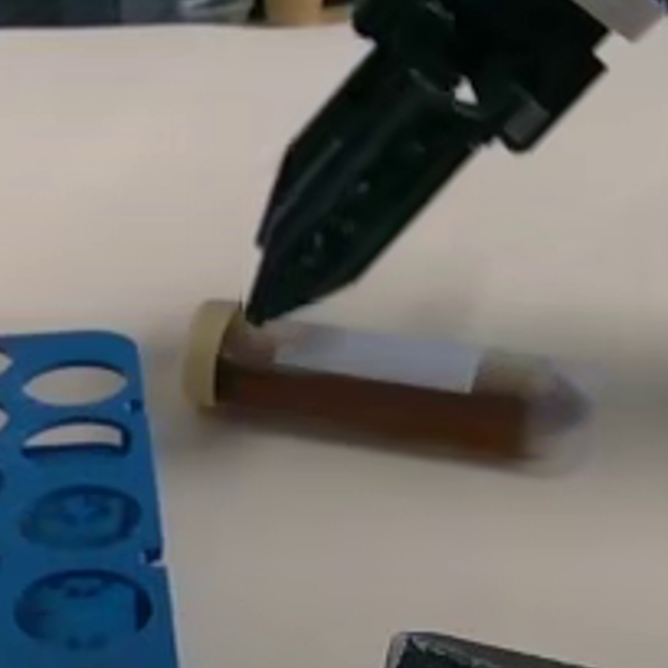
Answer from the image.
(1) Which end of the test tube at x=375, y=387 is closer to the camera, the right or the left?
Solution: the right end
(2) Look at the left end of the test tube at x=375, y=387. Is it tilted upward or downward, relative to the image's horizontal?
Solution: upward
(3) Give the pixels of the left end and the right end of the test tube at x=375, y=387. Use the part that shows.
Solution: x=185, y=355 and x=583, y=422
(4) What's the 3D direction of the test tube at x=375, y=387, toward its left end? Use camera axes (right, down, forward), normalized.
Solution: [-0.96, -0.18, 0.21]
